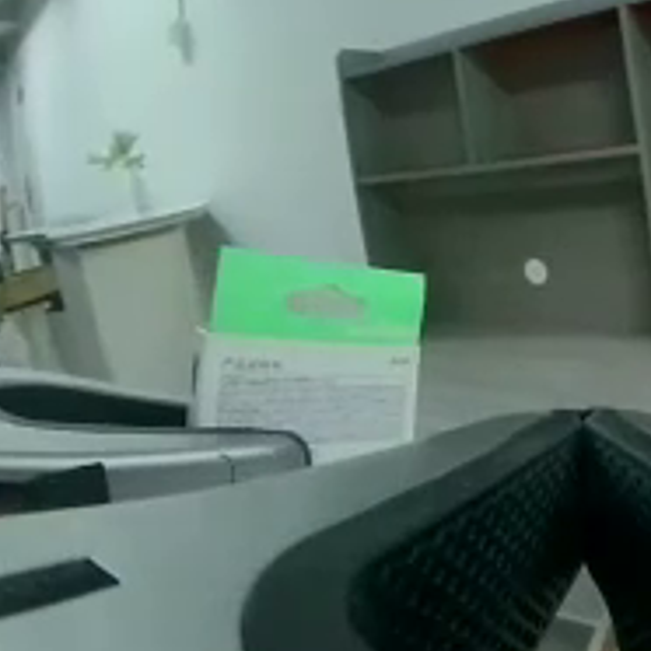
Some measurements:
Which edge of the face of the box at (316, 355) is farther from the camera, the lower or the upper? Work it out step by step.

Normal (right, down, forward): [0.31, 0.10, -0.95]
Result: lower

